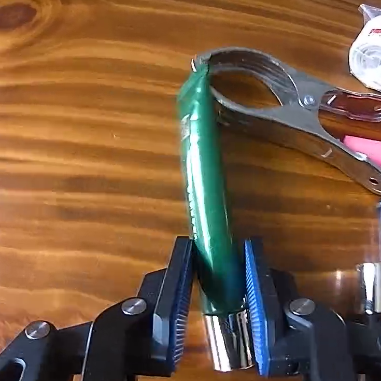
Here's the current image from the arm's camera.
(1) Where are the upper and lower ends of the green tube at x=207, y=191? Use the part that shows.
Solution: x=187, y=67 and x=228, y=314
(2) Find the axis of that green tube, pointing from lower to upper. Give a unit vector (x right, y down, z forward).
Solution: [-0.15, -0.96, 0.22]
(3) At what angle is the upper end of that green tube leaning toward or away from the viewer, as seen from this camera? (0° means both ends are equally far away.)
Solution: 14 deg away
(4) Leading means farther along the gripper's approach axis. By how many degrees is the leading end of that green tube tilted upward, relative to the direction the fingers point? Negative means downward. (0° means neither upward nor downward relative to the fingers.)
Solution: 58
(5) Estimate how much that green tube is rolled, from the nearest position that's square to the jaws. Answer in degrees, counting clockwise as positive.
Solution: -12
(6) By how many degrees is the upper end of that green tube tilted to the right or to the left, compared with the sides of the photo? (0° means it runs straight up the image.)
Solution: 10 deg left
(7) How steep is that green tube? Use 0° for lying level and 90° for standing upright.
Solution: 4 deg
